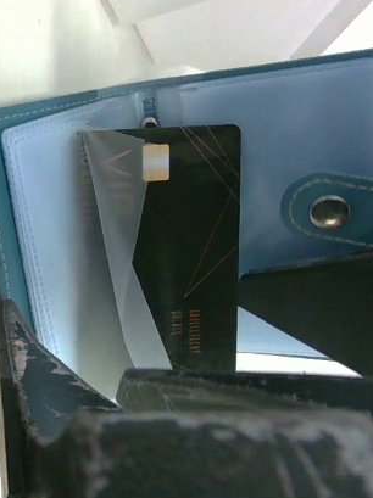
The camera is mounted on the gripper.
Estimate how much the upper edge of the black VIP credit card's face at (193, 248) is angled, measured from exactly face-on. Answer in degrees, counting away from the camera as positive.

-11

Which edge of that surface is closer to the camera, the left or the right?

Left.

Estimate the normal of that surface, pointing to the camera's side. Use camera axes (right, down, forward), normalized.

[0.25, 0.18, -0.95]

